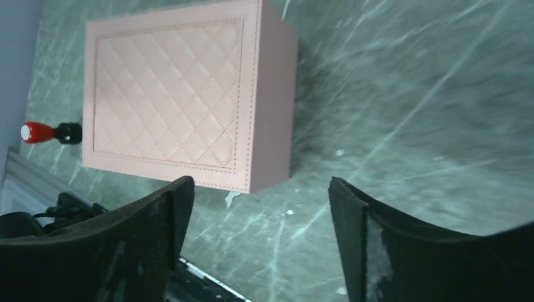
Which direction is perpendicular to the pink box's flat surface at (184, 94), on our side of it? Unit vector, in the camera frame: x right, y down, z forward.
[-0.40, 0.03, -0.91]
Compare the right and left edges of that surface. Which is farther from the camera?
The left edge
